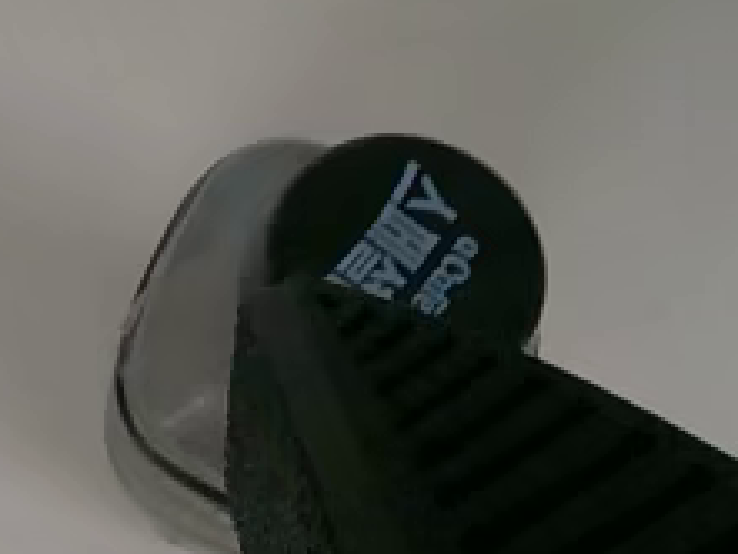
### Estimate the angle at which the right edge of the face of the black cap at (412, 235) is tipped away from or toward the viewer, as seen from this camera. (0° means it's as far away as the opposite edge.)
Away from the viewer by 16°.

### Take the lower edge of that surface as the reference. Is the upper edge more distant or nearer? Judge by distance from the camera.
More distant.

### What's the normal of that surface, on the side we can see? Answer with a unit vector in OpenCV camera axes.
x=0.24, y=-0.27, z=-0.93

